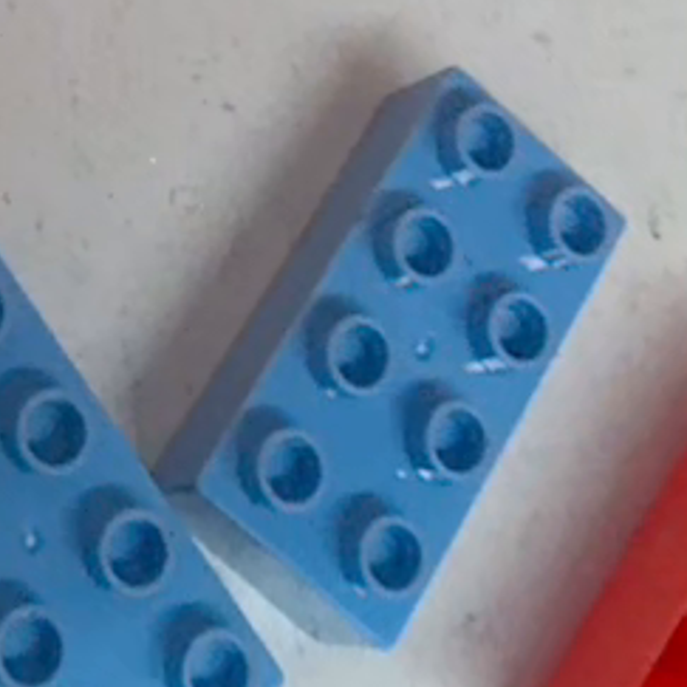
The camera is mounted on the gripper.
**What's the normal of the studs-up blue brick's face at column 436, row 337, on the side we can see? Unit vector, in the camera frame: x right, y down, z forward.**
[0.44, -0.08, -0.89]

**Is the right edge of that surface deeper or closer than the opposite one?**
Deeper

